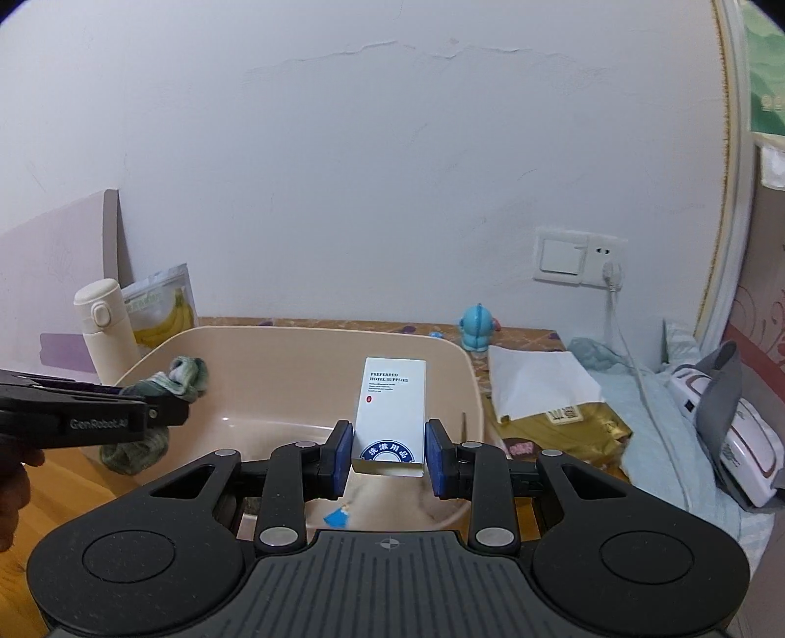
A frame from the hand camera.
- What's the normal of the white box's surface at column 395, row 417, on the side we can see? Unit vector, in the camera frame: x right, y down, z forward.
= (0.01, -0.80, -0.60)
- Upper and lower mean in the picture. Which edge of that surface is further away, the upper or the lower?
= the upper edge
